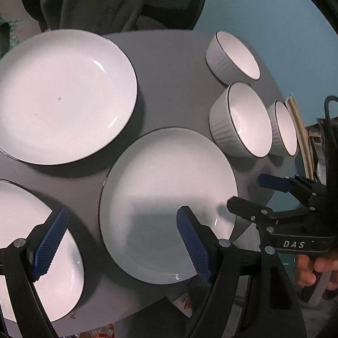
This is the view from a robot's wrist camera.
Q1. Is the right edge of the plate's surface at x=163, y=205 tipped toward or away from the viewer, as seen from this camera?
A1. away from the viewer

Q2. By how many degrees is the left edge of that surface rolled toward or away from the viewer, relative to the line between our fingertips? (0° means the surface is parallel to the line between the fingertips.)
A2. 11° toward the viewer

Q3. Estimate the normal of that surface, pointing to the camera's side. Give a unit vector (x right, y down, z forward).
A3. [0.47, -0.10, -0.88]

